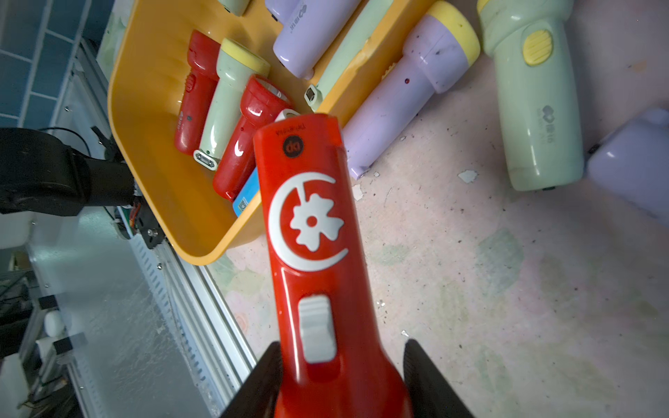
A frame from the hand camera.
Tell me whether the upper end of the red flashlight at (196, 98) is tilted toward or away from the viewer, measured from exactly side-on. Toward
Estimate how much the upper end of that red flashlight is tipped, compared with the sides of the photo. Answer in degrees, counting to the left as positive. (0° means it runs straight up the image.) -12
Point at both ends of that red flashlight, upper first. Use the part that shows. (209, 37) and (184, 153)
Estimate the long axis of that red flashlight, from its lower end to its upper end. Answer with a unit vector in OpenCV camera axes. x=0.46, y=-0.80, z=-0.39
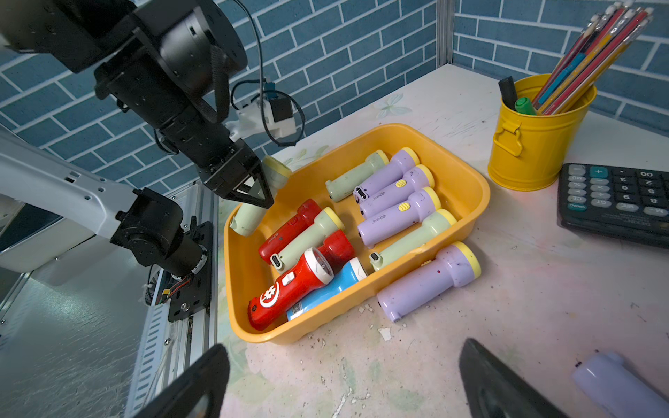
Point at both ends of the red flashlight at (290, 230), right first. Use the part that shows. (317, 204) and (261, 257)
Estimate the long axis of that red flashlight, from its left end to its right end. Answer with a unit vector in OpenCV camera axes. x=0.75, y=-0.65, z=0.13
